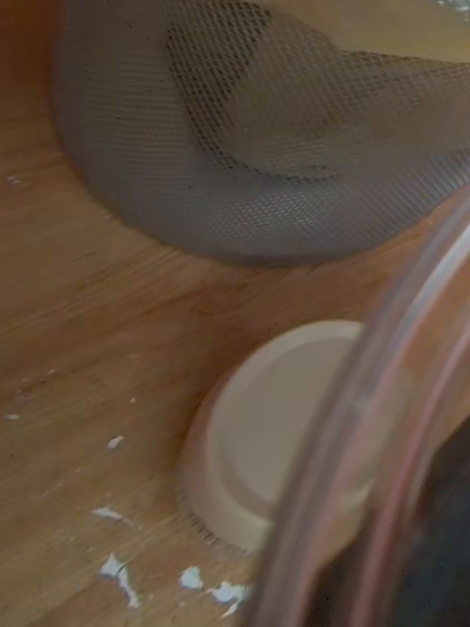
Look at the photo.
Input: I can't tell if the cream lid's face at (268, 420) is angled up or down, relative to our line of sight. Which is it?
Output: Up.
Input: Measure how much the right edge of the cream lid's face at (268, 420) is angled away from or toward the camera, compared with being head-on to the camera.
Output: Away by 12 degrees.
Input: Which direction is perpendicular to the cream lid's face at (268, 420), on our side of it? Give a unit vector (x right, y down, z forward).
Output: (0.17, -0.31, -0.93)
